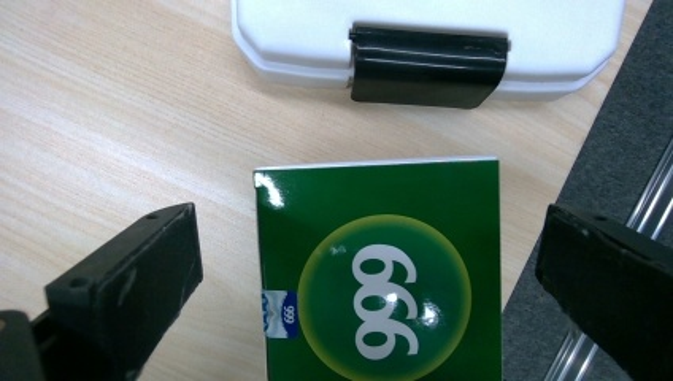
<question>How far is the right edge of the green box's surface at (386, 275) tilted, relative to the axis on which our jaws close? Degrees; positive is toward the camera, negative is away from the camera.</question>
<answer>-1</answer>
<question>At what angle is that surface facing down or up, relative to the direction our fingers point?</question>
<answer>Up by 14°</answer>
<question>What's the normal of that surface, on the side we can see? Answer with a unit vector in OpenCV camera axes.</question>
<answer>[0.03, 0.07, -1.00]</answer>
